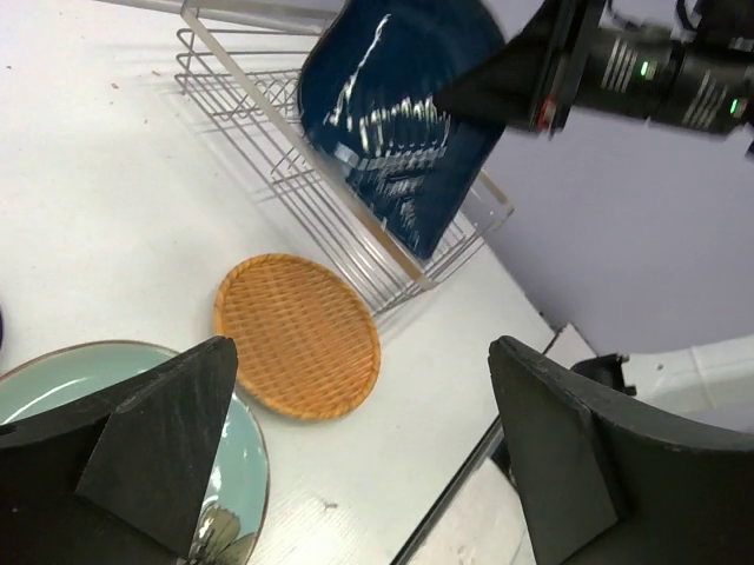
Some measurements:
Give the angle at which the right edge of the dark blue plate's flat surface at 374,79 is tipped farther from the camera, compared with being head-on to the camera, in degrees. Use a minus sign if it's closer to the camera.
5
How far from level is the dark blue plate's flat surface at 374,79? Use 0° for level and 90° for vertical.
58°
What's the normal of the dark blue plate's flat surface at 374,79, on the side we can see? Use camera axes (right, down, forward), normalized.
[0.10, 0.23, -0.97]
